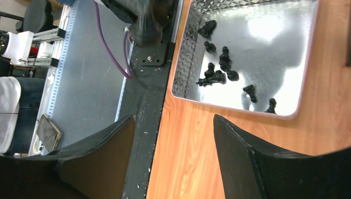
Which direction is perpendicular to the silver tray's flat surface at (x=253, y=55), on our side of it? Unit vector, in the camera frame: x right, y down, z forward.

[-0.54, -0.16, -0.83]

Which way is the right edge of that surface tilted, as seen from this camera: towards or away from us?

towards

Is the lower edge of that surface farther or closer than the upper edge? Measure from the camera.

closer

